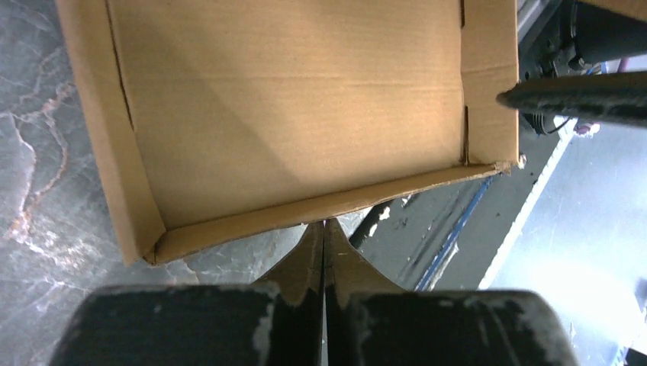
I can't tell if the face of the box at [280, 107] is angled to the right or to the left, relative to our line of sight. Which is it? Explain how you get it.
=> Normal (right, down, forward): [0.51, 0.09, -0.86]
Result: To the right.
